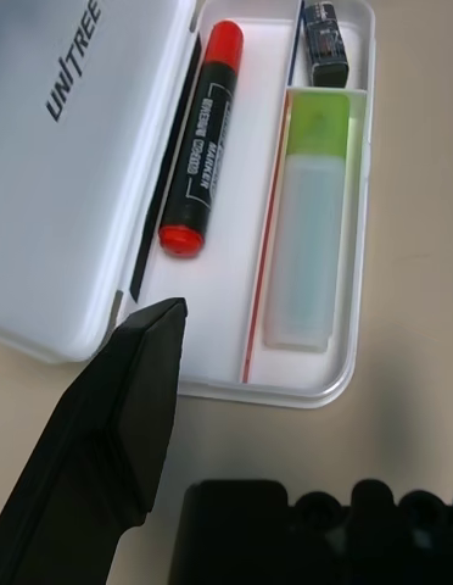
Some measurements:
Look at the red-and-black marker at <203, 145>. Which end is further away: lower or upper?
The upper end.
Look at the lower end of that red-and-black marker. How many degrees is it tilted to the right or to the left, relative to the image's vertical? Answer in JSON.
{"direction": "left", "degrees": 13}
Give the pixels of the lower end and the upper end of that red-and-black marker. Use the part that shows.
<177, 255> and <232, 21>
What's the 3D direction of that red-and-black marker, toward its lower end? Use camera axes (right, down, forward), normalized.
x=-0.16, y=0.91, z=-0.39
